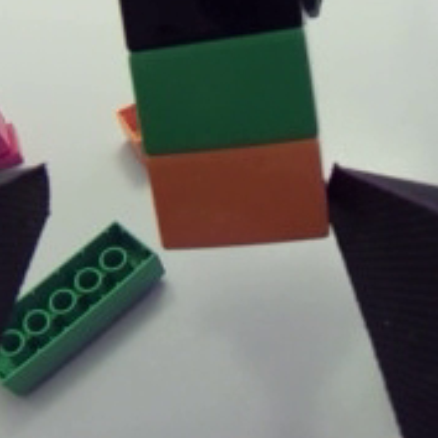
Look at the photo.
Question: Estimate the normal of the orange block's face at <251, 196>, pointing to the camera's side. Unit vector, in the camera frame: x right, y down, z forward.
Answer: [-0.08, 0.44, -0.89]

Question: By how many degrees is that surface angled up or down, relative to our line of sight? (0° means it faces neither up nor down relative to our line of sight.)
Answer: 24 degrees down

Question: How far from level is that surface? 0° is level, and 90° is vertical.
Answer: 60 degrees

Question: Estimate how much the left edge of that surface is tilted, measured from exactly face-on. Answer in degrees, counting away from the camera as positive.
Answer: 2

